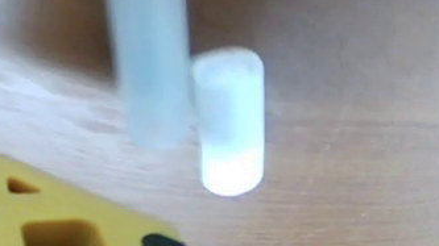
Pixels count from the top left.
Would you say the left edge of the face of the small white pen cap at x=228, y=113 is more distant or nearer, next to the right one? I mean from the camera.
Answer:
nearer
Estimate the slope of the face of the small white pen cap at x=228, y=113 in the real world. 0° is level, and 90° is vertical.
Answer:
2 deg
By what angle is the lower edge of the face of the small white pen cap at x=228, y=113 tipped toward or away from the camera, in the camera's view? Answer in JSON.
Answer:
{"direction": "away", "degrees": 35}
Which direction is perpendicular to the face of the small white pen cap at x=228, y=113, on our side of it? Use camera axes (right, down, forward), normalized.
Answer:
(0.17, 0.58, -0.79)
